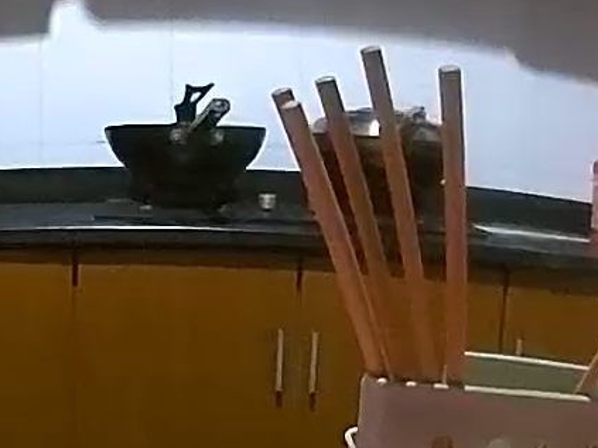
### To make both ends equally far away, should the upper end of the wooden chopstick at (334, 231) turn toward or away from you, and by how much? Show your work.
Ends: upper (283, 88); lower (378, 376)
Axis, lower to upper (right, down, forward): [-0.30, -0.89, -0.35]
Result: turn it away from me by 22°

